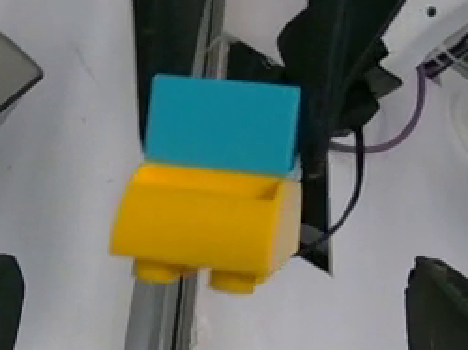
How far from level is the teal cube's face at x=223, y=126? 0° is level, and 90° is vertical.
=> 56 deg
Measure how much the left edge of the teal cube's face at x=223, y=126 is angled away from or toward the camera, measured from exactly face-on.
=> 8 deg away
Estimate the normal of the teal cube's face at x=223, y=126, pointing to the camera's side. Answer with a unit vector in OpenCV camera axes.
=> x=-0.12, y=0.03, z=-0.99
